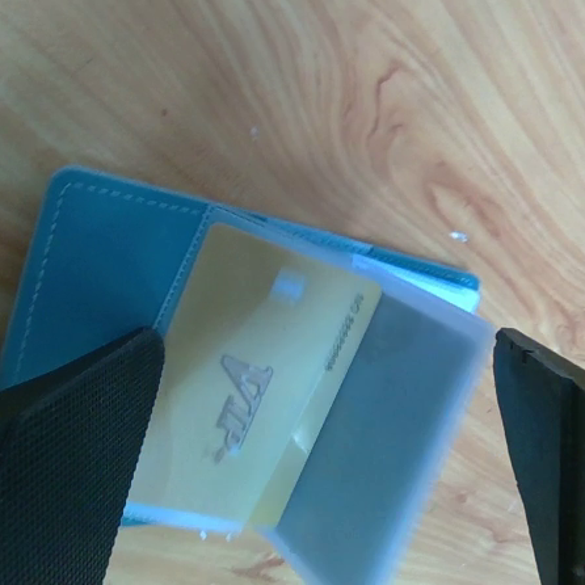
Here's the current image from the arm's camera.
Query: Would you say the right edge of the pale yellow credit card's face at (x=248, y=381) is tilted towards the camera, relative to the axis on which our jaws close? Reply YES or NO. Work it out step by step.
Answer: Normal (right, down, forward): [0.28, 0.29, -0.92]
Line between the fingertips: [0.99, 0.00, -0.10]
Result: NO
